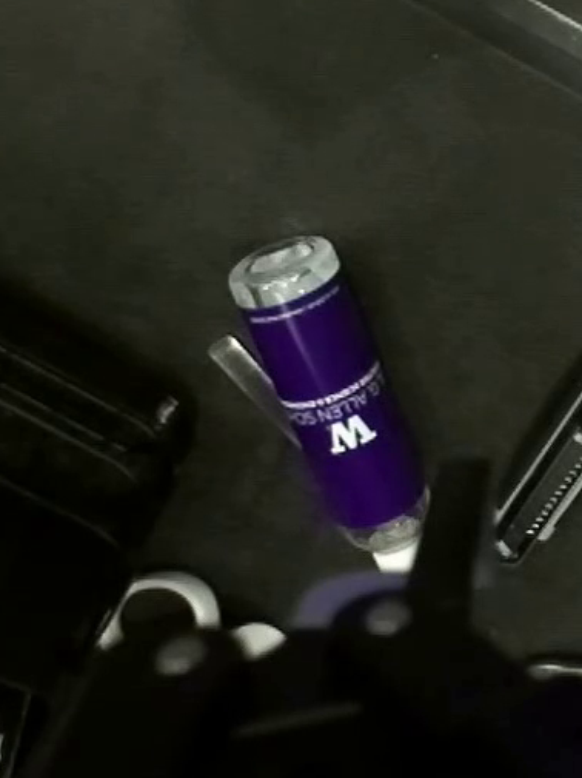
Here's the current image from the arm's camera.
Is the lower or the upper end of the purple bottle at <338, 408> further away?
The lower end

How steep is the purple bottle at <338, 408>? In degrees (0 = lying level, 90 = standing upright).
1°

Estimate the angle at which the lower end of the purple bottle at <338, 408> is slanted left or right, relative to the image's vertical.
23° right

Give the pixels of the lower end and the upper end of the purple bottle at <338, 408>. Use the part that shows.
<406, 567> and <268, 245>

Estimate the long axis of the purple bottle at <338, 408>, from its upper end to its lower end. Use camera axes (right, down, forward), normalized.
[0.36, 0.84, 0.41]

